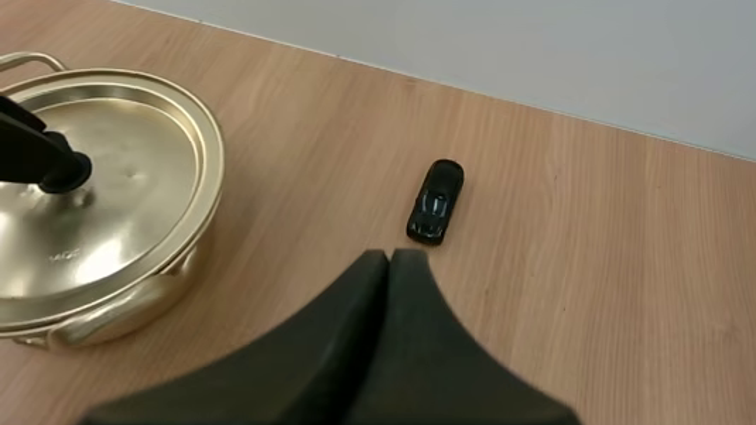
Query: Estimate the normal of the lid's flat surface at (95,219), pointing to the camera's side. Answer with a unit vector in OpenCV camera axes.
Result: x=0.05, y=-0.46, z=-0.89
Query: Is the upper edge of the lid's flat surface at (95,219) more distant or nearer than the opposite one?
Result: More distant
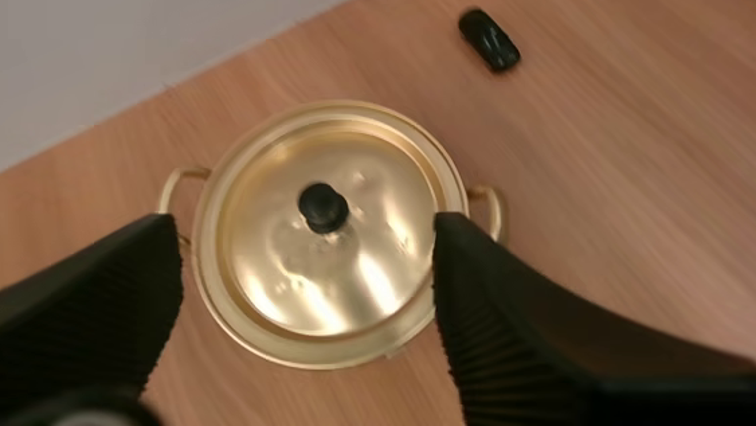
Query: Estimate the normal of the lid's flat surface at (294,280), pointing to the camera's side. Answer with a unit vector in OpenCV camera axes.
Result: x=-0.05, y=-0.37, z=-0.93
